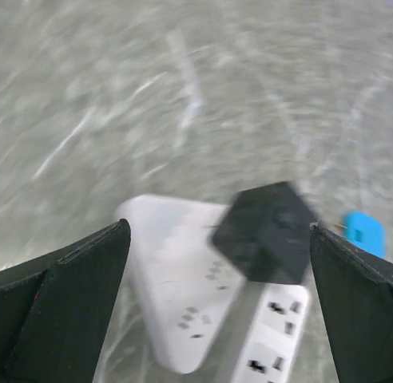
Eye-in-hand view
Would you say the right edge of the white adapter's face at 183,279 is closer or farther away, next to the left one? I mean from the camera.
Farther away

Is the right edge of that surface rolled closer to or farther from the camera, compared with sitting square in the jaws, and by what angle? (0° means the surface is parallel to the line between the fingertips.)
Farther from the camera by 35 degrees

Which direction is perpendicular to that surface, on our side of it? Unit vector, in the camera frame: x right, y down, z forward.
(0.48, -0.20, -0.86)

